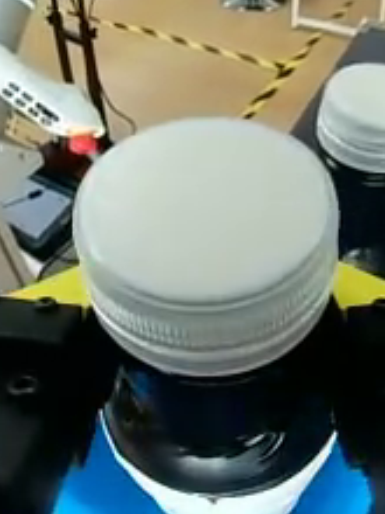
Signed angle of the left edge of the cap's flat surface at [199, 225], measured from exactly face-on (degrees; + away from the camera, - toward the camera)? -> 6
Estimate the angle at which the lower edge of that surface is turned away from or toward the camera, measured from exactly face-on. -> Toward by 31 degrees
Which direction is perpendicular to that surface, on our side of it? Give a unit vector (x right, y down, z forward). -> x=-0.10, y=-0.46, z=-0.88
